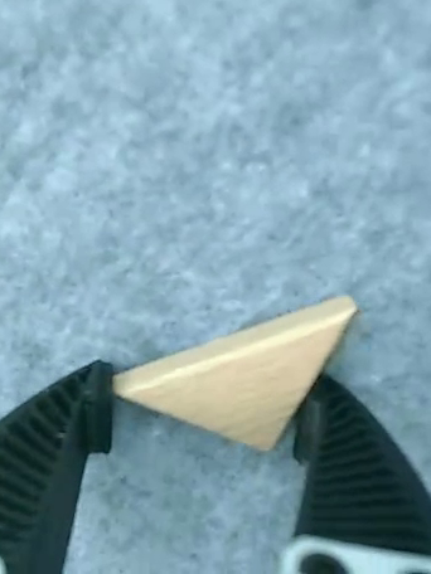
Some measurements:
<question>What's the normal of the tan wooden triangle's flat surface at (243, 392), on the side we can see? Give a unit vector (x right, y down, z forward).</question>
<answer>(0.05, 0.44, -0.90)</answer>
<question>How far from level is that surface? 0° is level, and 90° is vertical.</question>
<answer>5°</answer>
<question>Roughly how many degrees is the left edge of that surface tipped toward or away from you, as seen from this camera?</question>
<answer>toward by 6°</answer>
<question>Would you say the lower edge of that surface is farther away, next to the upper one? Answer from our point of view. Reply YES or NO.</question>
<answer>YES</answer>
